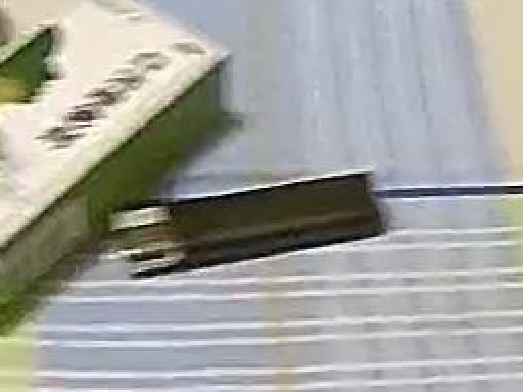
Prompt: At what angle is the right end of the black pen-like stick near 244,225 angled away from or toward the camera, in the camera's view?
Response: 11° away

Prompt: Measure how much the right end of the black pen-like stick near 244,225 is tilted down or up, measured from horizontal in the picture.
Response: 10° up

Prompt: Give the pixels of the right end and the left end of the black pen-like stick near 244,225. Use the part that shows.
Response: 383,200 and 106,250

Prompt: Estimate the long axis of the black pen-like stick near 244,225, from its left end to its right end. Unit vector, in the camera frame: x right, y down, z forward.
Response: [0.96, -0.17, 0.20]

